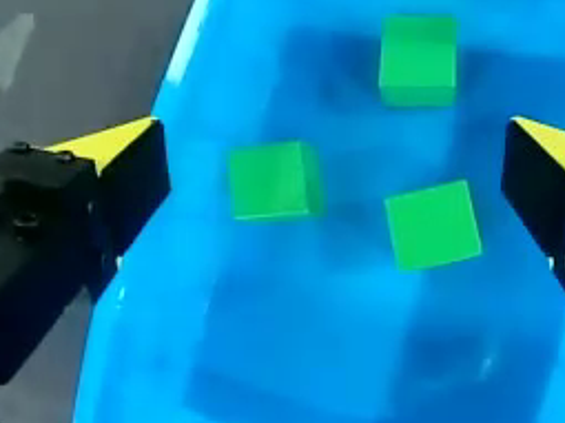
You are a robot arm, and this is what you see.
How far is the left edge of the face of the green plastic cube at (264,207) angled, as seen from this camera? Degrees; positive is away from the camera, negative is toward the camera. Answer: 20
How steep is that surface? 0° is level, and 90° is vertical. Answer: 8 deg.
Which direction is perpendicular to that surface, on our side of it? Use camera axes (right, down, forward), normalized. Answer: (-0.30, 0.09, -0.95)
